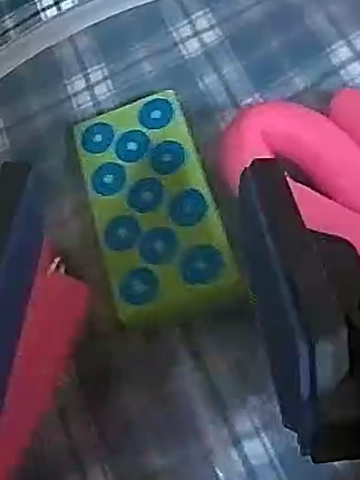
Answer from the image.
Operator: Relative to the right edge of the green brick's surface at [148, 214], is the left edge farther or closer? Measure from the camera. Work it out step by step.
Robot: Normal (right, down, forward): [-0.24, -0.36, -0.90]
Result: farther
